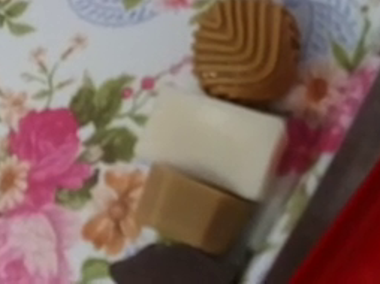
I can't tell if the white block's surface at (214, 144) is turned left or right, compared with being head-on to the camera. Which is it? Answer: left
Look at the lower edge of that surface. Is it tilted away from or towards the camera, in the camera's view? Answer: towards
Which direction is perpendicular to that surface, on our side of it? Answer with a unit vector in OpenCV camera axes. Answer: (-0.38, -0.26, -0.89)
